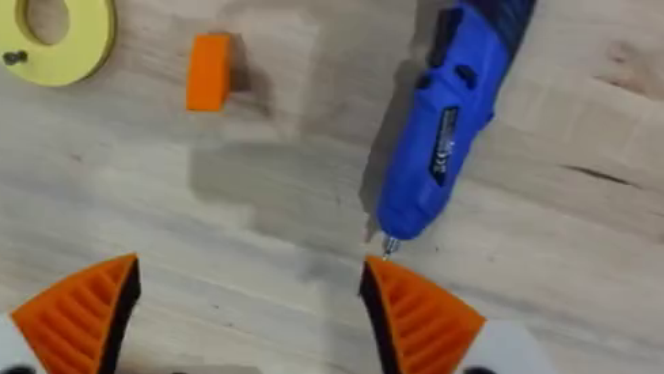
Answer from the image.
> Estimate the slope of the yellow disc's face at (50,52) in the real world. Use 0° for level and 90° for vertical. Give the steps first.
Normal (right, down, forward): [0.13, 0.31, -0.94]
Up: [0.13, 0.30, -0.94]
Result: 0 degrees
